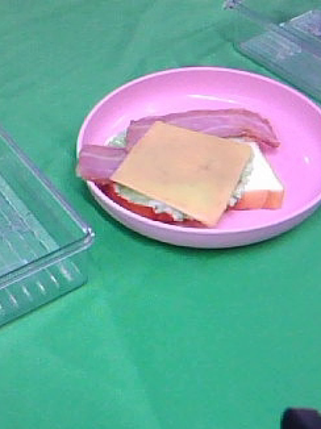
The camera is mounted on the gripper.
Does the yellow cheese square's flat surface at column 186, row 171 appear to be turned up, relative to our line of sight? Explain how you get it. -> Normal (right, down, forward): [0.09, -0.55, -0.83]
Result: Yes.
